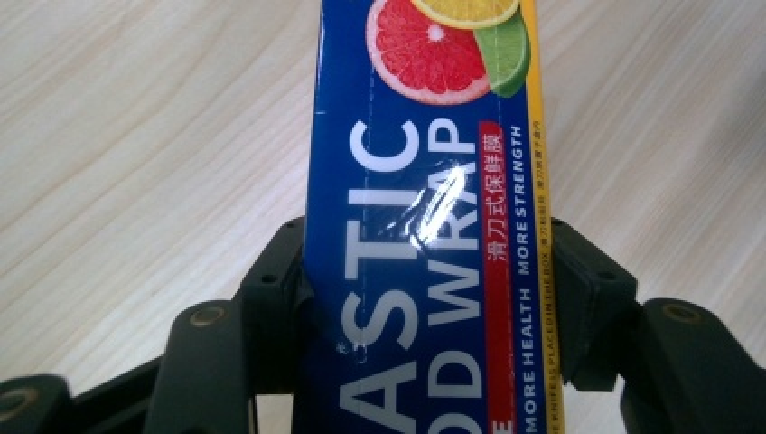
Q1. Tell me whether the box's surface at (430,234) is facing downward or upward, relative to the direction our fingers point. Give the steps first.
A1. Normal (right, down, forward): x=0.01, y=-0.25, z=-0.97
Fingers: x=0.00, y=-0.30, z=0.95
Result: up

